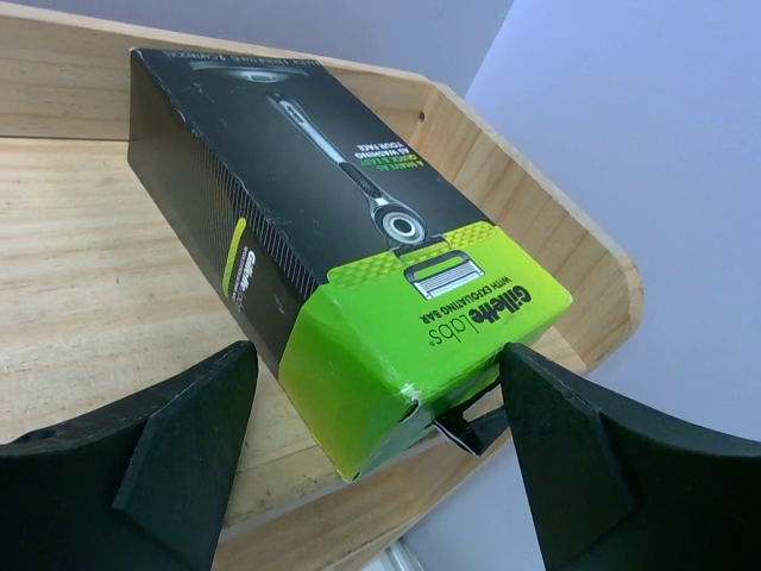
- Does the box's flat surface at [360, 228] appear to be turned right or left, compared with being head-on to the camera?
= Right.
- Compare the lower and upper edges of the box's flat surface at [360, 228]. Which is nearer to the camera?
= Lower.
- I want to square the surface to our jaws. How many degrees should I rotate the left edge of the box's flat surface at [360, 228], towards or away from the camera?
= Turn it 18 deg away from the camera.
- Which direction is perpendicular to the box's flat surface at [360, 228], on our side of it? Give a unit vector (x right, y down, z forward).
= (0.32, -0.64, -0.70)
